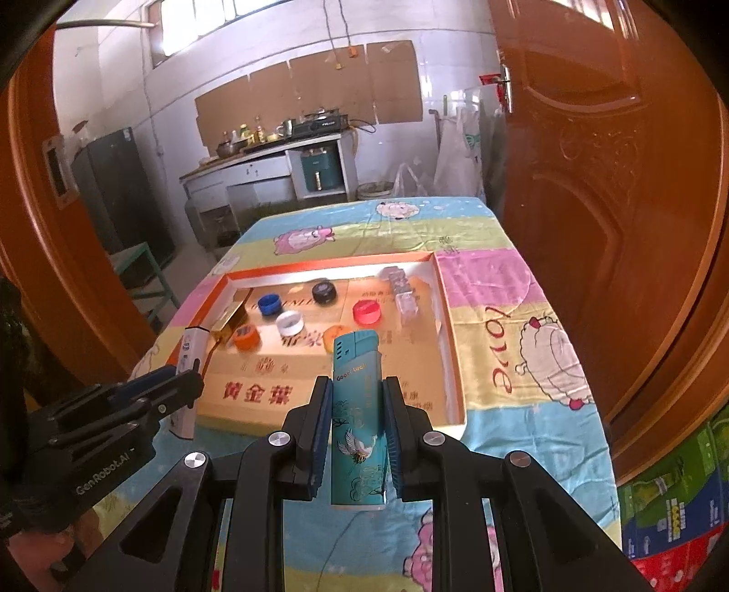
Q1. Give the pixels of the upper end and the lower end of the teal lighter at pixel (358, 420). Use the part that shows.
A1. (357, 330) and (360, 509)

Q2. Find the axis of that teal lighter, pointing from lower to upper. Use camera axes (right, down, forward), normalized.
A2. x=-0.03, y=-0.77, z=0.64

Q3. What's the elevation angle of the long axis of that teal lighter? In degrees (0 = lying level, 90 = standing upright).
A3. 12°

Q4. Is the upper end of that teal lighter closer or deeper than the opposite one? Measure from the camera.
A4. deeper

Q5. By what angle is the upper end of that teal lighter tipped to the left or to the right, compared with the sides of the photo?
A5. left by 1°

